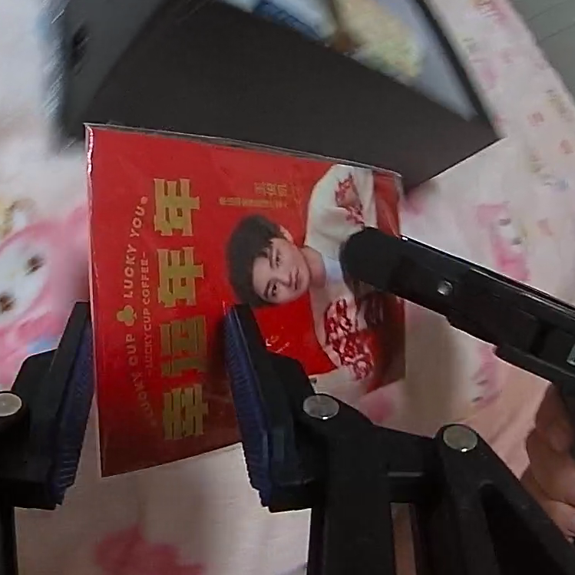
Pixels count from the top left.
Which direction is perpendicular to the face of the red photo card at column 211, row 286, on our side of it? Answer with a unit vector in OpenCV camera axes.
x=0.68, y=-0.06, z=-0.73

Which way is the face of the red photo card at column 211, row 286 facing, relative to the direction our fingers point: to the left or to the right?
To the right

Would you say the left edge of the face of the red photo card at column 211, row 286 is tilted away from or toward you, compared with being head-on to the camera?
Toward me

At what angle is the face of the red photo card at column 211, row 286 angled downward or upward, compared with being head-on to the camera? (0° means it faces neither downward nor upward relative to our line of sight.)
4 degrees upward

